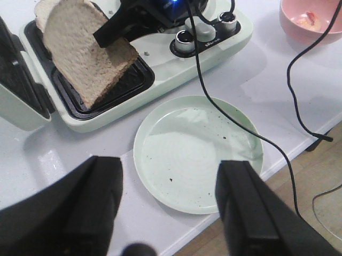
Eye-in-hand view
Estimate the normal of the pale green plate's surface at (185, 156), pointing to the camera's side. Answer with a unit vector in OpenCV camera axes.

x=-0.02, y=-0.48, z=-0.88

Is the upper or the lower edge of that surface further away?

the upper edge

